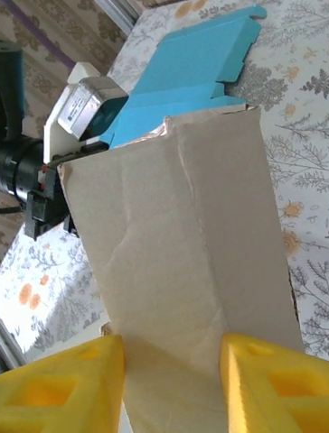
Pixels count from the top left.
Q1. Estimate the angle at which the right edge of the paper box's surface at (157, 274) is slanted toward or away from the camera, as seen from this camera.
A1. 10 degrees toward the camera.

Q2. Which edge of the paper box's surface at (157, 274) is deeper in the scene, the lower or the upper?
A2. The lower edge.

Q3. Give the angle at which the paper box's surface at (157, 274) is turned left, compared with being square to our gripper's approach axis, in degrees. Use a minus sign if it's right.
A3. 8

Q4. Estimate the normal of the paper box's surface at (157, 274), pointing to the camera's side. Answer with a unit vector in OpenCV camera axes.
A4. x=-0.14, y=0.18, z=-0.97

